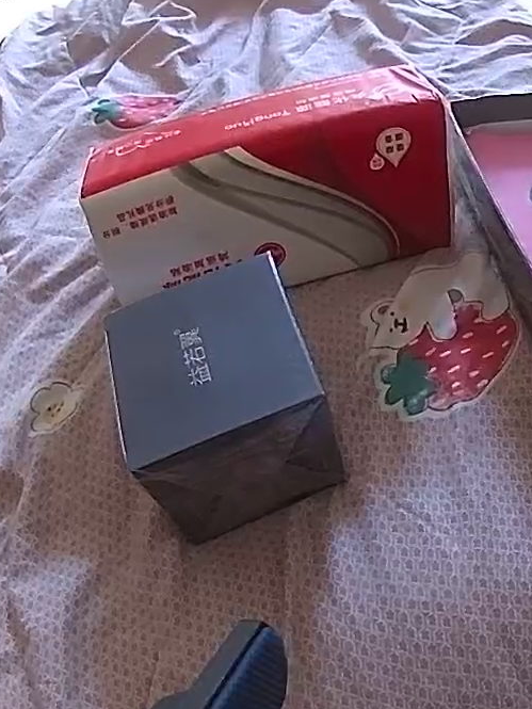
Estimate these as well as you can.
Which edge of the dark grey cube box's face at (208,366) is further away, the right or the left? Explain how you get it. Normal (right, down, forward): (-0.23, -0.56, -0.79)
Result: The left edge.
